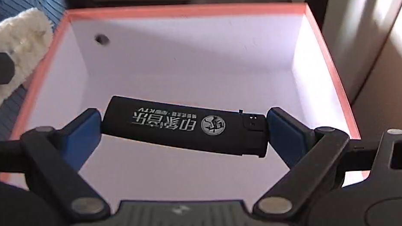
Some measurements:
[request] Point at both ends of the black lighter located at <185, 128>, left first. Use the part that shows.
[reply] <103, 113> and <269, 139>
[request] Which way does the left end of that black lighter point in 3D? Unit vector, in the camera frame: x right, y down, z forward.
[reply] x=-0.99, y=-0.15, z=0.06
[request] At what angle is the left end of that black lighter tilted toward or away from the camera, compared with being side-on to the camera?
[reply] 6 degrees away
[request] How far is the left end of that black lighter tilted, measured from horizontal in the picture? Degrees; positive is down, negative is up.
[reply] -9
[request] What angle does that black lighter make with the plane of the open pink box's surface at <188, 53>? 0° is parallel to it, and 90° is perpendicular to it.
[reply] 8 degrees
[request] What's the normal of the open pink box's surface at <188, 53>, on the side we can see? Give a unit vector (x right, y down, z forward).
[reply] x=-0.01, y=0.73, z=-0.68
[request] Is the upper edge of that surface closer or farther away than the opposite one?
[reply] Closer
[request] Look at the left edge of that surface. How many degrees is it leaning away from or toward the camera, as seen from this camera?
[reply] 3 degrees away
